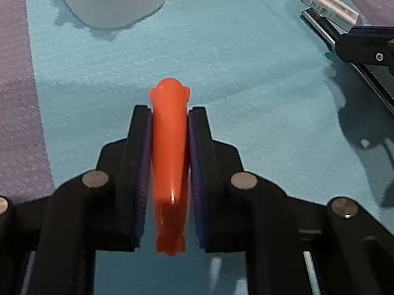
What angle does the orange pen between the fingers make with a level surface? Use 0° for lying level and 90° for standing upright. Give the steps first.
Ends: lower (170, 255); upper (168, 78)
Axis, upper to lower (right, down, forward): (0.05, 0.94, -0.33)
Up: (0.22, -0.34, -0.92)
Result: 0°
